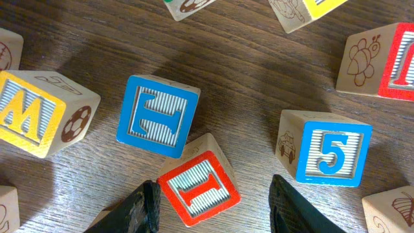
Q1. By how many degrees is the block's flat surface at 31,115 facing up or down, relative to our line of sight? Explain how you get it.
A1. Normal (right, down, forward): (-0.02, 0.17, -0.99)
Result: down by 13°

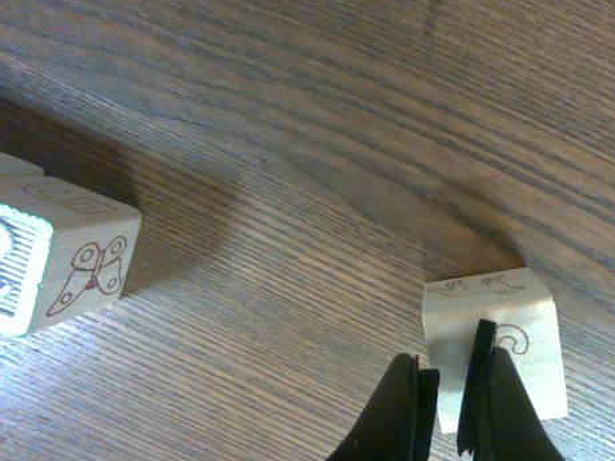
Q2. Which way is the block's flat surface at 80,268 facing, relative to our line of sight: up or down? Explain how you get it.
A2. Normal (right, down, forward): (0.91, 0.35, -0.22)
Result: down

